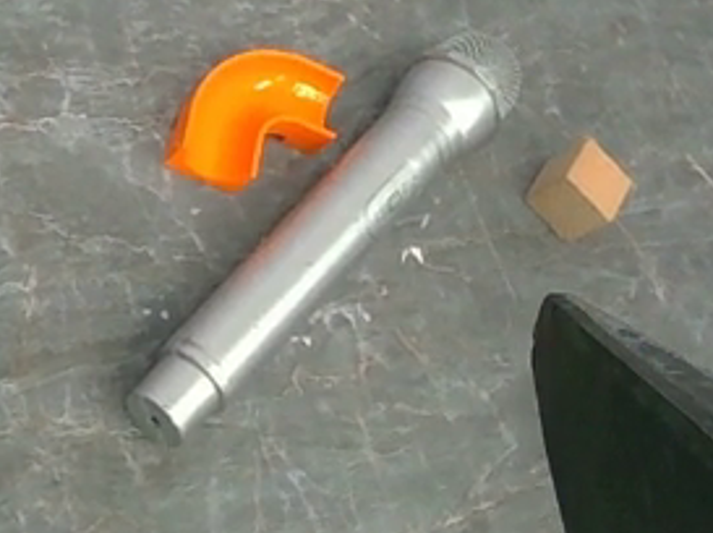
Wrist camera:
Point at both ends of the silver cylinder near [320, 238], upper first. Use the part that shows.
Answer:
[499, 43] and [143, 431]
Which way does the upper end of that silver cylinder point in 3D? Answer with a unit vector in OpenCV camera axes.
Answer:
[0.54, -0.63, 0.56]
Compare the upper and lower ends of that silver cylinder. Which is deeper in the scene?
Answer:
upper
